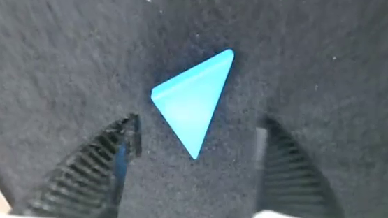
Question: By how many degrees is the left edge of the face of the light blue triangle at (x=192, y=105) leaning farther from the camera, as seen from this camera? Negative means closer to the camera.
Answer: -1

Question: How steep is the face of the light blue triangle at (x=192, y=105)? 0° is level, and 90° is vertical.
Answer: 3°

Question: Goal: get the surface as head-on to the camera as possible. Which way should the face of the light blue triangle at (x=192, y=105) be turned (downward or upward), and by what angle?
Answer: turn it 26° upward

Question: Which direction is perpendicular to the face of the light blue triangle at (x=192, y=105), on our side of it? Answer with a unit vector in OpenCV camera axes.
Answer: [0.01, 0.46, -0.89]

